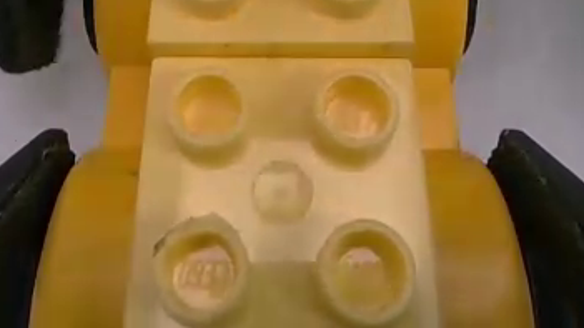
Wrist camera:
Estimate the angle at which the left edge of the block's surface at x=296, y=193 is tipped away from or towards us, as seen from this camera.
Towards by 3°.
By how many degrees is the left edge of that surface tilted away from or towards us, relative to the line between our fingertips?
Towards by 1°.
